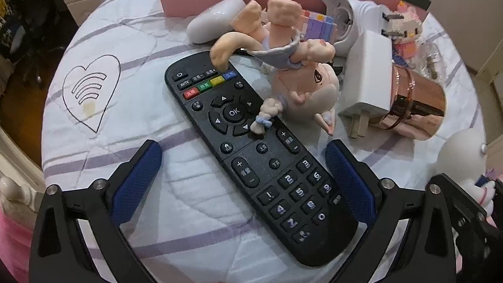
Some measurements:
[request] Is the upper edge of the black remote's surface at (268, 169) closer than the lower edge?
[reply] no
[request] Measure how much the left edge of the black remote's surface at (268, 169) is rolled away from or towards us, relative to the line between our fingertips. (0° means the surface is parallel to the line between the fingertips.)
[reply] towards by 4 degrees
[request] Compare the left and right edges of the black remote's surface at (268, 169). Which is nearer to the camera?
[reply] left
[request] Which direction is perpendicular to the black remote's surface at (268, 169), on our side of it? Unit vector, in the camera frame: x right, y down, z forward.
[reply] x=0.12, y=-0.31, z=-0.94
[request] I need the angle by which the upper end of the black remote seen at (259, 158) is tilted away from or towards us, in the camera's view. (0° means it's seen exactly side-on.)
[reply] away by 7 degrees
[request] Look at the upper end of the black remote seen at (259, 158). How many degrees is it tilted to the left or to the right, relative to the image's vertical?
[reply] left by 39 degrees
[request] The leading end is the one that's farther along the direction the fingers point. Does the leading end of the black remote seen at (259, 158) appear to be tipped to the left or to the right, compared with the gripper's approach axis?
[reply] left
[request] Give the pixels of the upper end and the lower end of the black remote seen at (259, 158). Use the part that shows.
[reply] (182, 56) and (341, 252)
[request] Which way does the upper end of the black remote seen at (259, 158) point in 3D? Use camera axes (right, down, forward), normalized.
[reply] x=-0.61, y=-0.77, z=0.17
